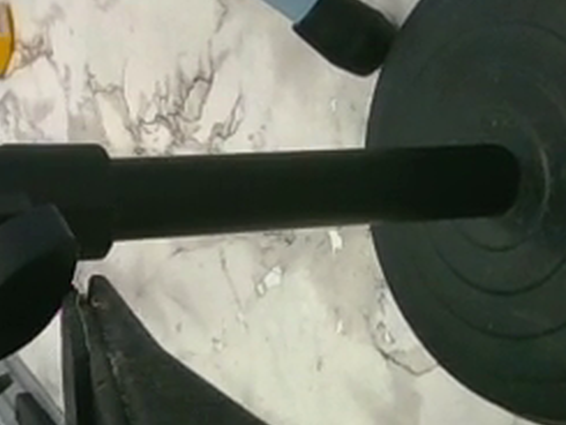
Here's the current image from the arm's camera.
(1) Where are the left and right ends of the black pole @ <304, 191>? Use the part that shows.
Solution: <112, 203> and <519, 179>
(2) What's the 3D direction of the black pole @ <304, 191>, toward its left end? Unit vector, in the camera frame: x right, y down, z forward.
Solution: x=-0.82, y=0.06, z=-0.56
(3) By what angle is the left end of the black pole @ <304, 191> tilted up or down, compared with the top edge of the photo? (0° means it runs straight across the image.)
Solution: down by 3°
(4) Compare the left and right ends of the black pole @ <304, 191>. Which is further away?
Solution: the right end
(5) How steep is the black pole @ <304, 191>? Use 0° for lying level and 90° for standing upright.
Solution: 88°
